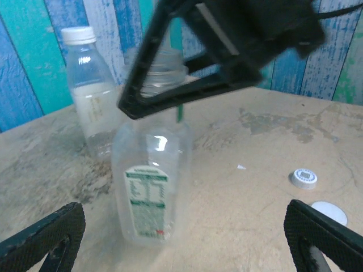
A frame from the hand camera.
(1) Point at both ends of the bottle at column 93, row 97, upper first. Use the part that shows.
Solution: column 79, row 26 and column 105, row 161
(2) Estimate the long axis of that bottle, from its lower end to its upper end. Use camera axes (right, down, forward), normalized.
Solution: x=0.01, y=-0.87, z=-0.49
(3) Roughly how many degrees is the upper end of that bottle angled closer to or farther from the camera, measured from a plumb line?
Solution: farther by 1°
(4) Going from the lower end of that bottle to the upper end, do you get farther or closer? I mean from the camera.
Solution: closer
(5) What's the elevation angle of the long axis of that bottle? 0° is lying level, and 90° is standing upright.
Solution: 86°
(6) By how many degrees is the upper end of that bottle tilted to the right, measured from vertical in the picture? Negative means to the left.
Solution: -11
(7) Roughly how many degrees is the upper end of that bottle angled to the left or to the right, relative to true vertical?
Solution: right by 4°
